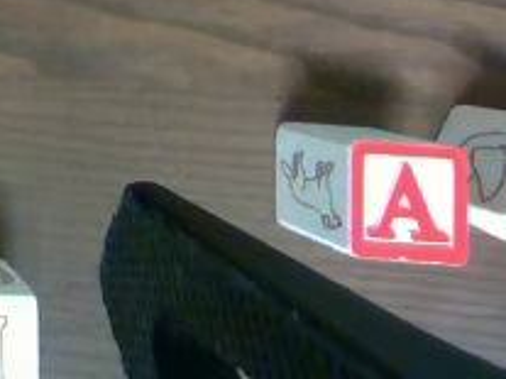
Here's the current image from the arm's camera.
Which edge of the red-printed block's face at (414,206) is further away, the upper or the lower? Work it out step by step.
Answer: Normal (right, down, forward): (0.52, 0.20, -0.83)
Result: Lower
